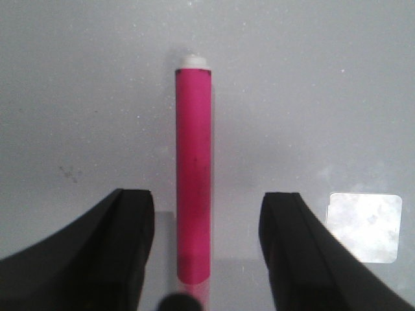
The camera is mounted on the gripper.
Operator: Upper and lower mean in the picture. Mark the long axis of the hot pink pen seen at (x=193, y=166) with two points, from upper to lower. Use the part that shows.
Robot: (x=191, y=55) and (x=195, y=285)
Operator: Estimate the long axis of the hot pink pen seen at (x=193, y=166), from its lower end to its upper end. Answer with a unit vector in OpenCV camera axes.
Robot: x=-0.01, y=-0.98, z=-0.19
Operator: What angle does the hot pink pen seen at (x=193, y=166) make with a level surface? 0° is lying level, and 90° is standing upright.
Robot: 3 deg
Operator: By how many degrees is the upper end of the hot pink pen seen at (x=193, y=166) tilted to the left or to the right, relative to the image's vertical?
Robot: to the left by 1 deg
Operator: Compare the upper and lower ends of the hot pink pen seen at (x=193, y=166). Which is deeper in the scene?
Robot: the lower end
